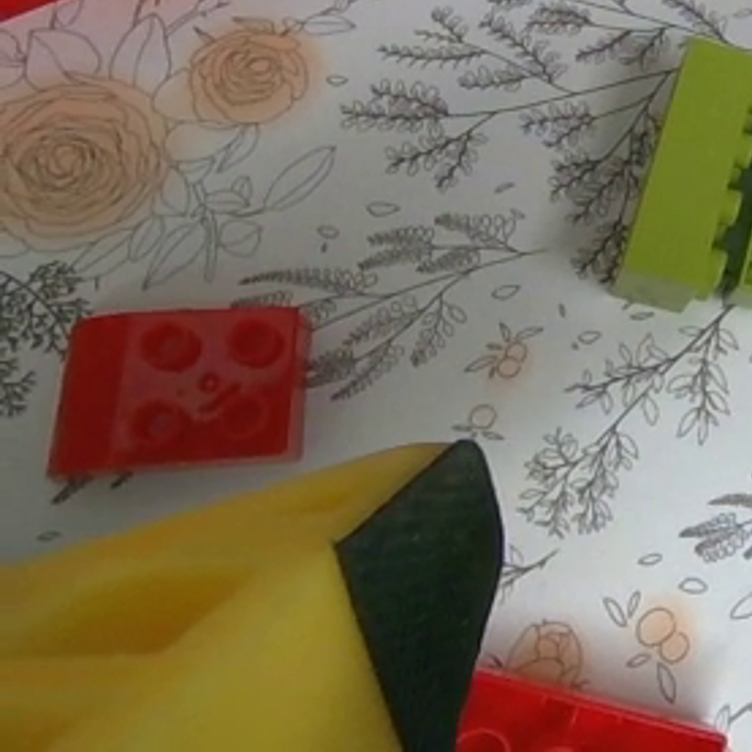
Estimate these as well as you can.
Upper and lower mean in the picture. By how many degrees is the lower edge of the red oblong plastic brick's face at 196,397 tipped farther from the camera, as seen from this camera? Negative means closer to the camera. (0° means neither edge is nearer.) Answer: -4
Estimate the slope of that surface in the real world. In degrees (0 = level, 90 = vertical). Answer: 5 deg
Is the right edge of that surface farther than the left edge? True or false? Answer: false
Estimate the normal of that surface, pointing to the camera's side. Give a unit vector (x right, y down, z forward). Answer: [-0.14, -0.07, -0.99]
